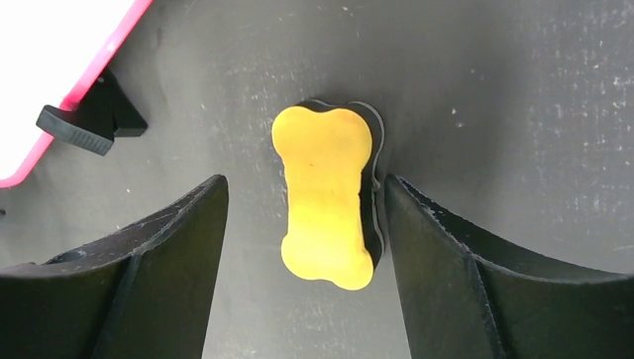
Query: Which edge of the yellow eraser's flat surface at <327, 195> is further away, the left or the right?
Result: left
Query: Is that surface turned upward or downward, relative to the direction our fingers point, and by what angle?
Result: 35 degrees up
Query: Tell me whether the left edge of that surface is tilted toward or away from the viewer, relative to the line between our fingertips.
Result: away
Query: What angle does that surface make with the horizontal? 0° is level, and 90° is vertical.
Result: 2 degrees
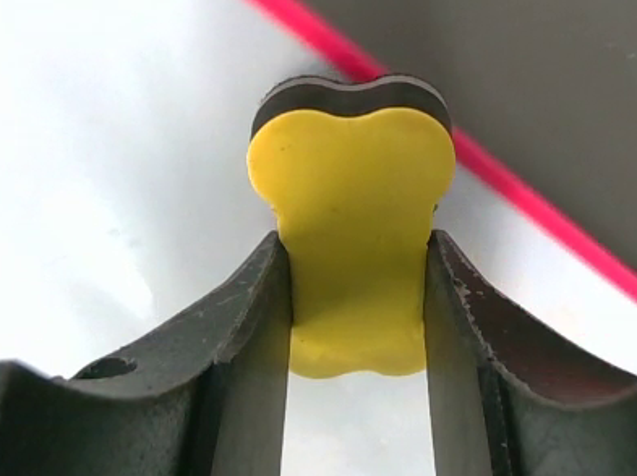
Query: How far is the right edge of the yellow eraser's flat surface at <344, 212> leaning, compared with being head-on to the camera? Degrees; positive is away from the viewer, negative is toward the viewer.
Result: 2
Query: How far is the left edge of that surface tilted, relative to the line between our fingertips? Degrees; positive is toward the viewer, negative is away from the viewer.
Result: 4
